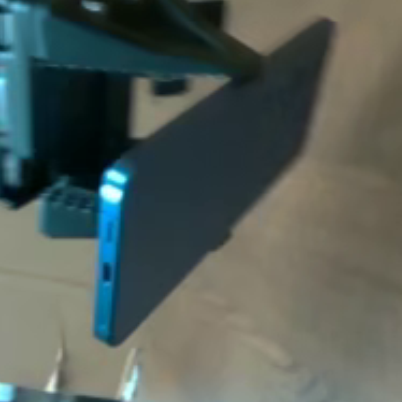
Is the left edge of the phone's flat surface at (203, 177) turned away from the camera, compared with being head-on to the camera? No
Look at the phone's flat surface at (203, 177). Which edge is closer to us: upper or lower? Upper
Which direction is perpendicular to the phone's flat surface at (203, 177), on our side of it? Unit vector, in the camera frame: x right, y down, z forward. [0.84, 0.35, -0.43]
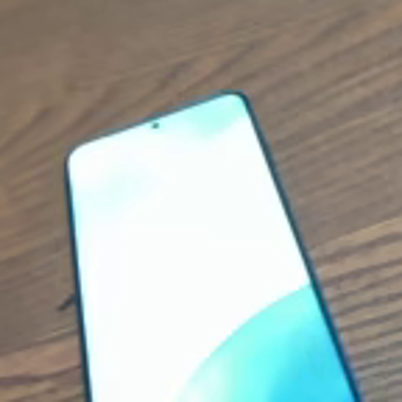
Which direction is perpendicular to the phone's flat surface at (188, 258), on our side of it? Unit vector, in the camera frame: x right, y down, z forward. [-0.28, -0.64, -0.72]
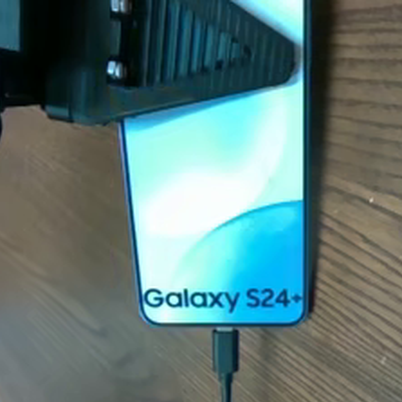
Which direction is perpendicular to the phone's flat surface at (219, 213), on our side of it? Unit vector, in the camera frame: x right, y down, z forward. [-0.21, 0.19, -0.96]
